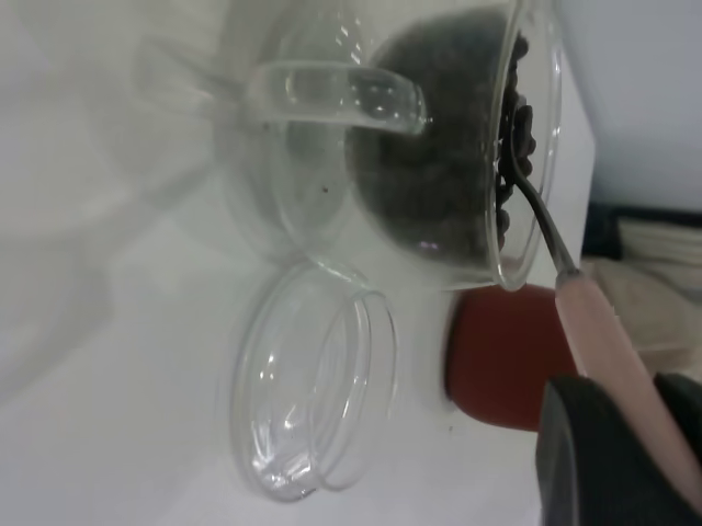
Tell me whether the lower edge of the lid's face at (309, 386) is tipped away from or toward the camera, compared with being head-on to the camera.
away
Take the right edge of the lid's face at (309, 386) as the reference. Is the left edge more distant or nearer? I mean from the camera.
nearer
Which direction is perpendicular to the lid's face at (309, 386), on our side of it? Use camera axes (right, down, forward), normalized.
[0.88, 0.14, -0.45]
